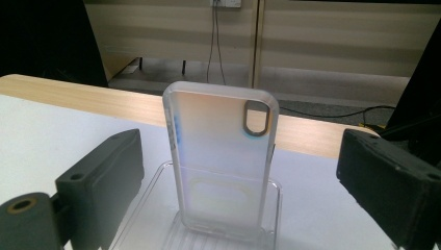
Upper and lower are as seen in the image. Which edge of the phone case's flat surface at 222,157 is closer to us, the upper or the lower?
Upper
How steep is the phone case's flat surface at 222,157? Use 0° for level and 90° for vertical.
87 deg
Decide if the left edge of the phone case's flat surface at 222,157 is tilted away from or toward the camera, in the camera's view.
Away
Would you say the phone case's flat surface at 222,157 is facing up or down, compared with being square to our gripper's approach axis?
Down
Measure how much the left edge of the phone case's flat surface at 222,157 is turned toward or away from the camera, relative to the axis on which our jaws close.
13 deg away
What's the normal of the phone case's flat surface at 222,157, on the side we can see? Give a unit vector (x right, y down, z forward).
[-0.21, 0.59, -0.78]
